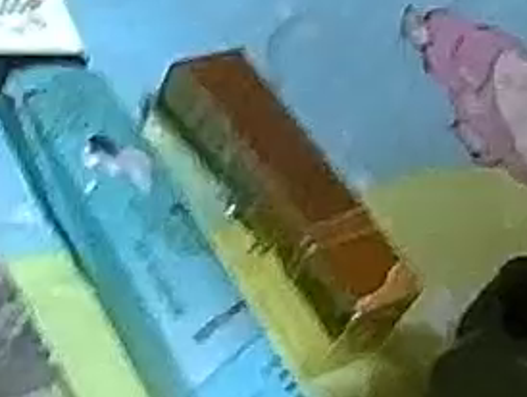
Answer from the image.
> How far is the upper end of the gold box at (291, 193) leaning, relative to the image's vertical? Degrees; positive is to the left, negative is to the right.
37
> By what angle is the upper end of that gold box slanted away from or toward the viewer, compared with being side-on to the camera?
22 deg away.
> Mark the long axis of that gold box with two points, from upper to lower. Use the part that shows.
(183, 57) and (393, 332)
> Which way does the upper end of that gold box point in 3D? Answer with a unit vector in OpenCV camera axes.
(-0.58, -0.72, 0.37)
